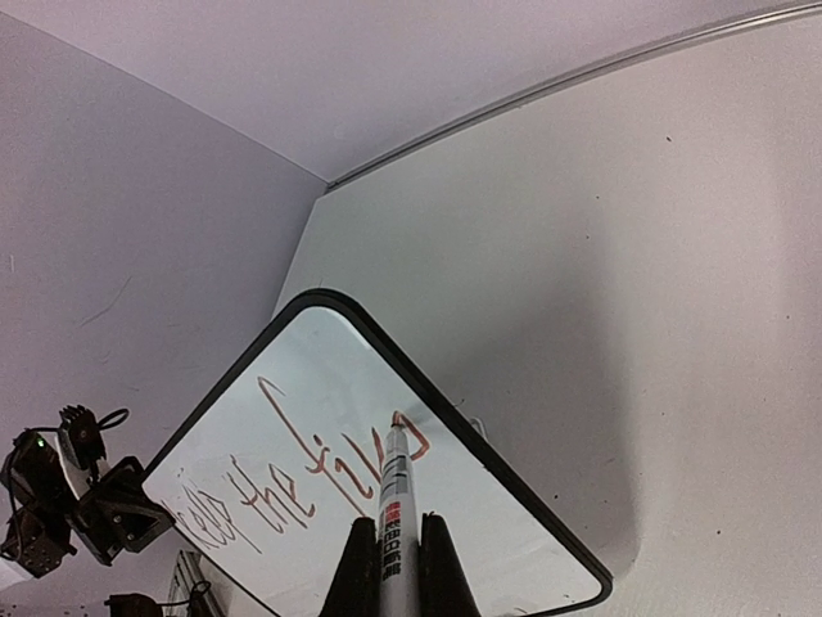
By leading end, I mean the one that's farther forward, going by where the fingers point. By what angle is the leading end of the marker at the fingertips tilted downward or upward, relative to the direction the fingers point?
22° downward
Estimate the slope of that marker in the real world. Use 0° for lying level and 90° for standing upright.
30°
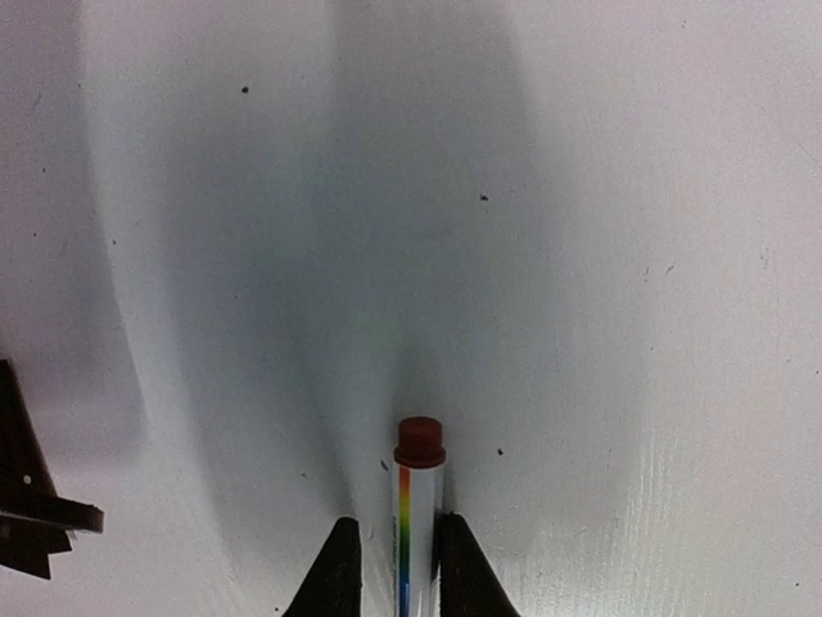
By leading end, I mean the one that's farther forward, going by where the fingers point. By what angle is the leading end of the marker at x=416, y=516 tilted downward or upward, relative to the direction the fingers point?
72° upward
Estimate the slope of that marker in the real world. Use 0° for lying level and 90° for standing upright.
0°
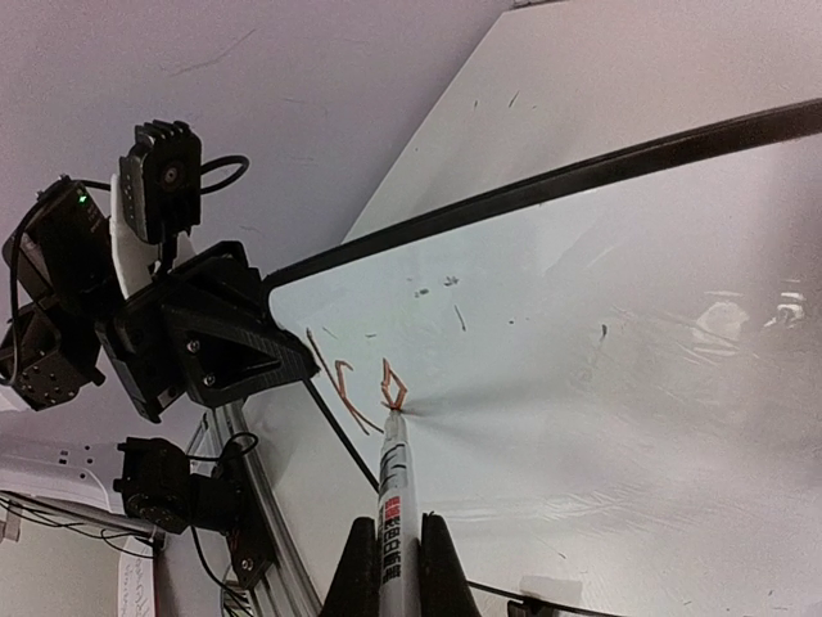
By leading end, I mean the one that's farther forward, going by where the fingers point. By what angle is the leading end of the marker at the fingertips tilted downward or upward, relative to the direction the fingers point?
16° downward
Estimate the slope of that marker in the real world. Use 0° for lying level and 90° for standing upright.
30°
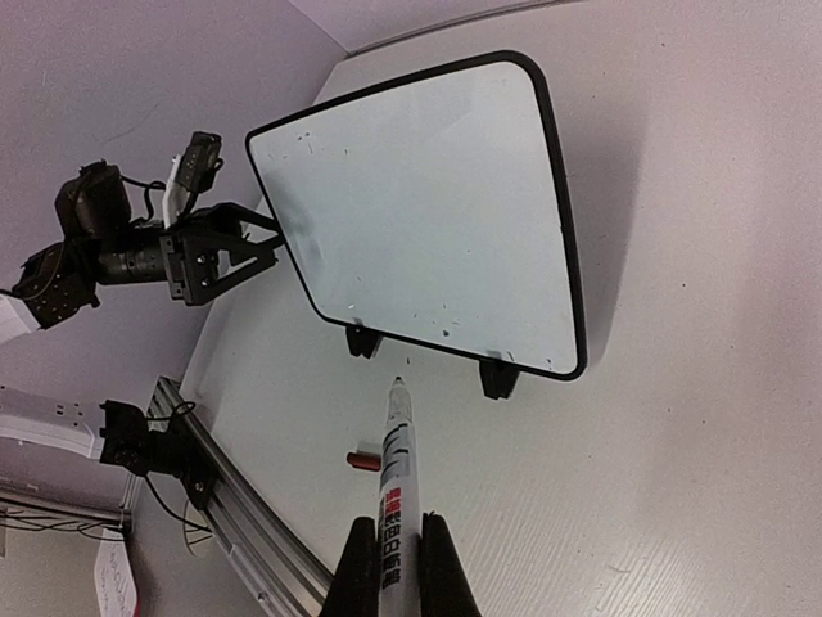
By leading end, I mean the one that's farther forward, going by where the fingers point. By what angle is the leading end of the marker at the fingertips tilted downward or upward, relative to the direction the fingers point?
8° downward
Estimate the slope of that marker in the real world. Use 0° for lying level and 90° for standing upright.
34°
